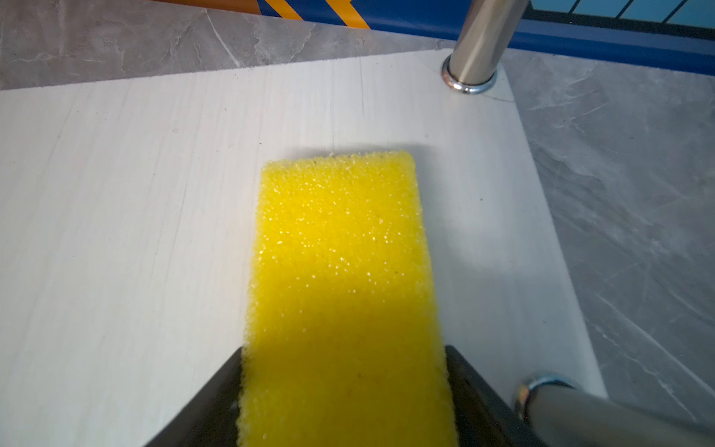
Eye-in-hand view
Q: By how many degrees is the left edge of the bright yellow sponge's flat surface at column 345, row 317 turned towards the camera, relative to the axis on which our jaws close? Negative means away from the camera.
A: -4
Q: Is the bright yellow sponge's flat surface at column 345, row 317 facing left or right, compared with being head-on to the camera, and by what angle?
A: 4° left
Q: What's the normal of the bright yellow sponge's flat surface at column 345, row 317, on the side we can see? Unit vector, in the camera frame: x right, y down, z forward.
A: [-0.03, -0.37, -0.93]
